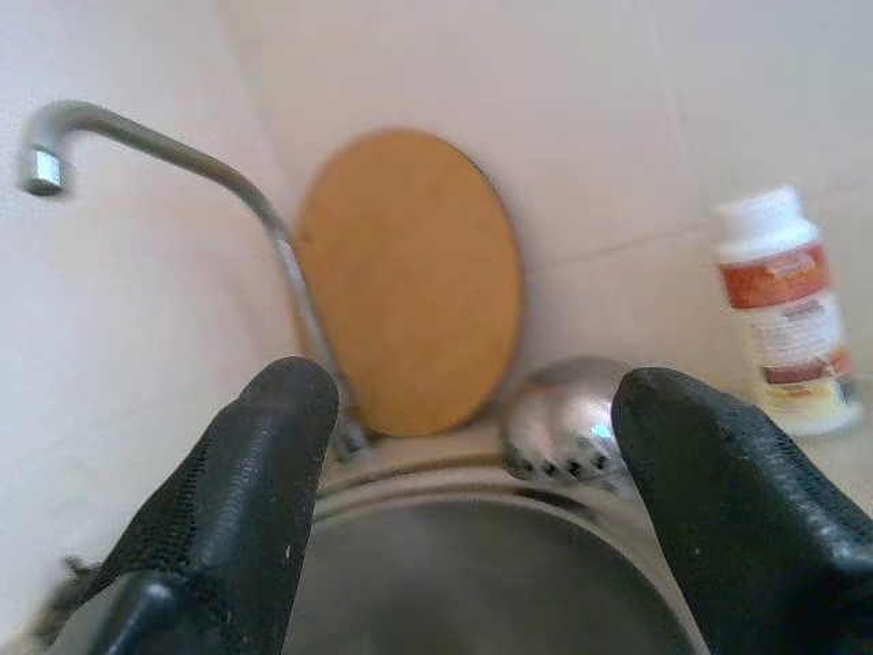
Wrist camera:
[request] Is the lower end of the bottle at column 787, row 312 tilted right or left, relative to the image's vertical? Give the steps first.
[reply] Ends: lower column 814, row 435; upper column 761, row 193
Result: right
